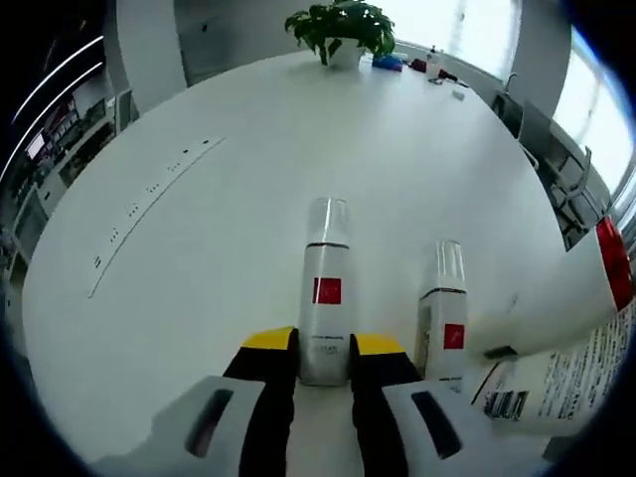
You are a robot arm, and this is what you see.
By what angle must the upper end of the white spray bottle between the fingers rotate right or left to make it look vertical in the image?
turn it left by 1 deg
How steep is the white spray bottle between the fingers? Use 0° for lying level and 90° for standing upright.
1 deg
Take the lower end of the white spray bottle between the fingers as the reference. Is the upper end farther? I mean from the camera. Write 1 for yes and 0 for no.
1
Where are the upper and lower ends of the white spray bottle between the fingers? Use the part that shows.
(326, 198) and (323, 385)
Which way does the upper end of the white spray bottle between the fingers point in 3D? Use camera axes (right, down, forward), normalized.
x=0.03, y=-0.85, z=0.53
